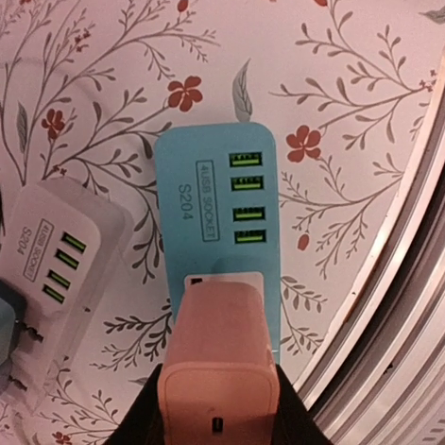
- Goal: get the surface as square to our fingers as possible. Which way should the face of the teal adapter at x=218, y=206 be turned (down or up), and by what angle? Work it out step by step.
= Normal (right, down, forward): (-0.03, 0.23, -0.97)
Fingers: (-0.01, -0.44, 0.90)
Result: turn it down by 13 degrees
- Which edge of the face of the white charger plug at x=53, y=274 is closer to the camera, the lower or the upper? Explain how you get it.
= Normal (right, down, forward): (-0.02, 0.22, -0.97)
Result: upper
